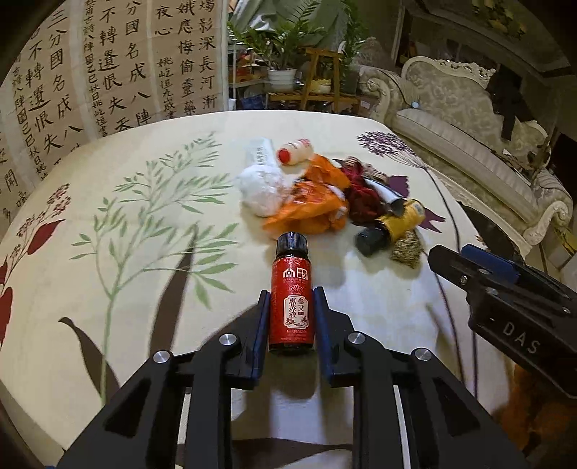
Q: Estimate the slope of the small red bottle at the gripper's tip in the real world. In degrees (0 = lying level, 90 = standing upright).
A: 3°.
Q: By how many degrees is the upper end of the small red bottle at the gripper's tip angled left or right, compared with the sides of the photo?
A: 0°.
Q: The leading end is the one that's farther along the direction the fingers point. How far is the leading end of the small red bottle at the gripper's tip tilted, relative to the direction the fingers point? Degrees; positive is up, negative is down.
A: 38
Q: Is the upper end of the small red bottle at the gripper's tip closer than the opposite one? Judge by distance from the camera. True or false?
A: False.
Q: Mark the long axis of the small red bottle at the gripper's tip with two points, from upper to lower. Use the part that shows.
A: (291,231) and (290,354)
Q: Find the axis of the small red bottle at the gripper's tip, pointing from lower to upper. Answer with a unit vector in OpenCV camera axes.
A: x=0.01, y=-0.78, z=0.62
